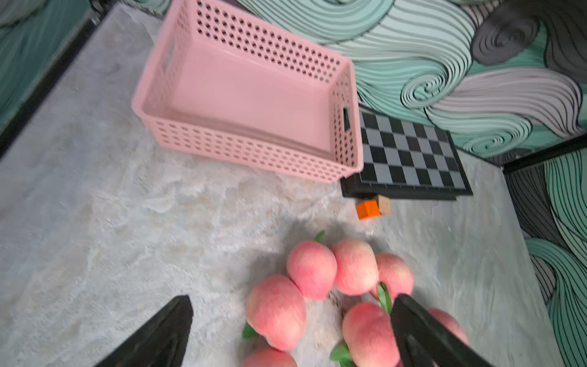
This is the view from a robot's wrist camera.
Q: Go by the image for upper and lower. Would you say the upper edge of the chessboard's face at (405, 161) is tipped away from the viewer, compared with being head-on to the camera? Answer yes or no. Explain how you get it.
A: Normal (right, down, forward): x=0.35, y=-0.36, z=-0.86
Result: yes
